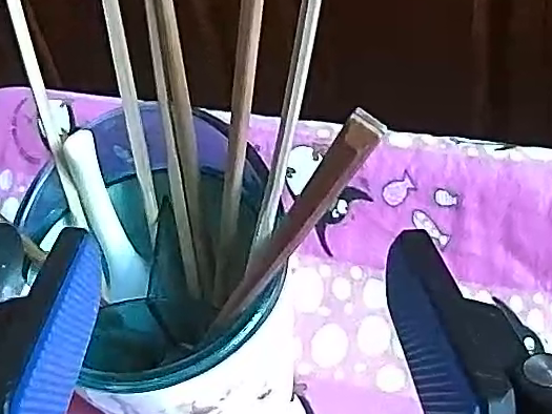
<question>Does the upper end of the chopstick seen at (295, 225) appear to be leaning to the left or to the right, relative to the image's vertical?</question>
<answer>To the right</answer>
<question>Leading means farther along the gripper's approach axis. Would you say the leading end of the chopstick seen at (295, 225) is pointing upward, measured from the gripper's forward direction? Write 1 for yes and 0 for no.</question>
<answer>0</answer>
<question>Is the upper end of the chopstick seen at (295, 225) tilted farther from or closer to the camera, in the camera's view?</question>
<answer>Closer to the camera</answer>
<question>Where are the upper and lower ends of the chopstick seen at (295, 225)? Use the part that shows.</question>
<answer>(372, 117) and (215, 332)</answer>
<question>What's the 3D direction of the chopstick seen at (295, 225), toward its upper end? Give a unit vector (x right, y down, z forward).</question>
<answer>x=0.39, y=-0.59, z=-0.70</answer>
